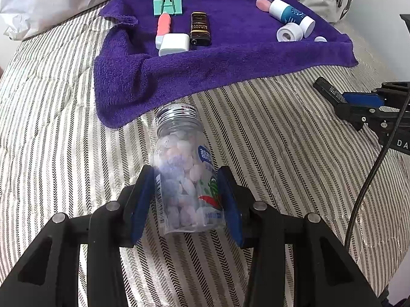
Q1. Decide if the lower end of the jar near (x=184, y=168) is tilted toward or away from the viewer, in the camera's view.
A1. Toward.

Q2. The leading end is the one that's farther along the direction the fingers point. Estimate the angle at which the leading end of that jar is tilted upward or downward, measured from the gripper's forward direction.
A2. 36 degrees up.

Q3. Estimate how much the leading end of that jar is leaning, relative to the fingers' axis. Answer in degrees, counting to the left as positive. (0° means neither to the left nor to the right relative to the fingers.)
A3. 7

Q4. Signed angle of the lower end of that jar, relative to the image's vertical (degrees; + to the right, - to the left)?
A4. 7

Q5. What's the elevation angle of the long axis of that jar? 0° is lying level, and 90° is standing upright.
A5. 7 degrees.

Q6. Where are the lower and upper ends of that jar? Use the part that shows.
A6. (x=192, y=232) and (x=177, y=103)

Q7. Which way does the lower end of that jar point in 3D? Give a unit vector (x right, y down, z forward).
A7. x=0.17, y=0.86, z=-0.48

